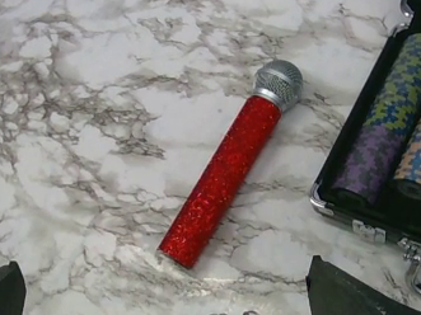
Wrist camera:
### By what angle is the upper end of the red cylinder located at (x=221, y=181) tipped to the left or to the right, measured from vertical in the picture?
31 degrees to the right

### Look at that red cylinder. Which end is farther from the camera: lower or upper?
the upper end

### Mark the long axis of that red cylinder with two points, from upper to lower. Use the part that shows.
(x=269, y=101) and (x=174, y=259)

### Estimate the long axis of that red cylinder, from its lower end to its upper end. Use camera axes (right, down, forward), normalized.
[0.51, -0.83, 0.25]

